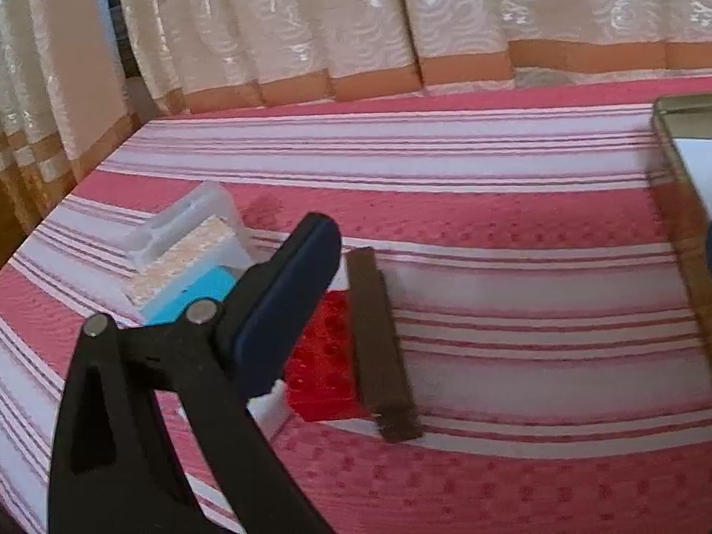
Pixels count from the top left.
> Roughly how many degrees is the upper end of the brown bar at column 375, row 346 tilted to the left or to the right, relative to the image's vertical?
11 deg left
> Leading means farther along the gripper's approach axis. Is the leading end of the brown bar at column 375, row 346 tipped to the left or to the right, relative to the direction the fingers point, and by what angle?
21 deg left
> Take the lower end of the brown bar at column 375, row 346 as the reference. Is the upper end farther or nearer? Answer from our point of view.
Farther
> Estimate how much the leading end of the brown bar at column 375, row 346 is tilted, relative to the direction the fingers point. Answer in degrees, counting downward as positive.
-8
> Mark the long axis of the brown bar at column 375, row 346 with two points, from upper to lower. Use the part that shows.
column 360, row 248 and column 397, row 442
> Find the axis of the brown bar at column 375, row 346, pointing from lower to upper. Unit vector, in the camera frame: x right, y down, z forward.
(-0.06, -0.70, 0.71)
